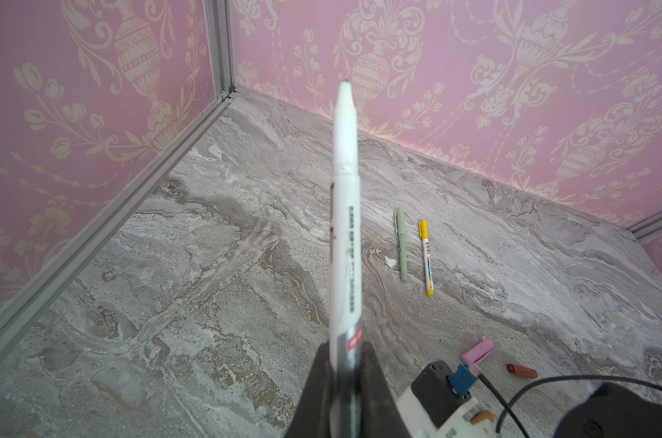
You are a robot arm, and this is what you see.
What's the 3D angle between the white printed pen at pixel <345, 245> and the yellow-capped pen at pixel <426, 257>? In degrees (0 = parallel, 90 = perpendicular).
39°.
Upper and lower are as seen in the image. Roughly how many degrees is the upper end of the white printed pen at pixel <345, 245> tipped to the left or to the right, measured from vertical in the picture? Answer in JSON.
{"direction": "none", "degrees": 0}
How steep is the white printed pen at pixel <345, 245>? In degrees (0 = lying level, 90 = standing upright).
34°.
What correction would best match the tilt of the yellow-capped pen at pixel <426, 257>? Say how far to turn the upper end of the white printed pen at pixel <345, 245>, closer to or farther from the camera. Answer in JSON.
{"turn": "farther", "degrees": 38}
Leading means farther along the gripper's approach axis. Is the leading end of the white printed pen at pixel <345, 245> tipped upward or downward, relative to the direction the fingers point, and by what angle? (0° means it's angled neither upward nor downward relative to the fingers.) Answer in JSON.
{"direction": "up", "degrees": 60}
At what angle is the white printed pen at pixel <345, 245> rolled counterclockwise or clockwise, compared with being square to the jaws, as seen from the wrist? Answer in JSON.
{"direction": "none", "degrees": 0}
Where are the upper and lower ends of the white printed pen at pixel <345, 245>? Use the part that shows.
<344, 80> and <346, 437>
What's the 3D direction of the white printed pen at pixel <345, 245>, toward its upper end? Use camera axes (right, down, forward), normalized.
[0.00, -1.00, 0.05]
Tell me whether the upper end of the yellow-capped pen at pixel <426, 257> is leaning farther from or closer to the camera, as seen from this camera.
Farther.
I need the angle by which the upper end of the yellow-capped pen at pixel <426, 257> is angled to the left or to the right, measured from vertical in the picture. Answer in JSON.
{"direction": "left", "degrees": 6}
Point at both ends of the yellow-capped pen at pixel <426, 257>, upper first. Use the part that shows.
<422, 220> and <430, 296>
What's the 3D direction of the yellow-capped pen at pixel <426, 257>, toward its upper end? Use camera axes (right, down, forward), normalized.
[0.16, -0.75, 0.64]
